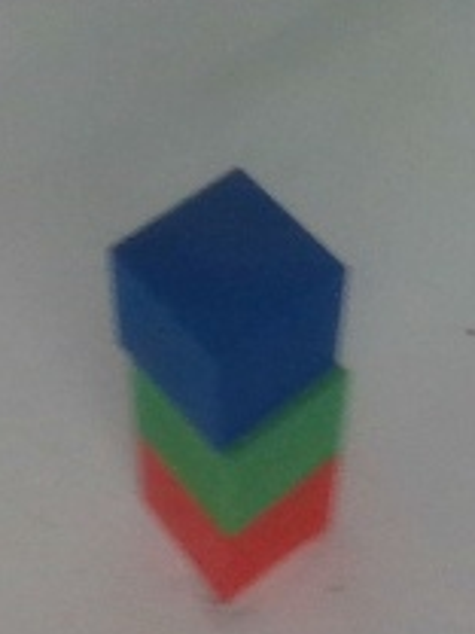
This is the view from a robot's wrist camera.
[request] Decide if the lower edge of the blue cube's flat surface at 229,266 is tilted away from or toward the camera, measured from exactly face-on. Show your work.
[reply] Normal (right, down, forward): x=-0.03, y=-0.52, z=-0.86
Result: toward the camera
